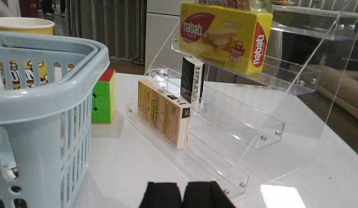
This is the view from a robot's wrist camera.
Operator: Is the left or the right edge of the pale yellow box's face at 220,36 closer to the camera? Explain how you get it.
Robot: Normal (right, down, forward): x=-0.82, y=0.18, z=-0.55
Result: Right.
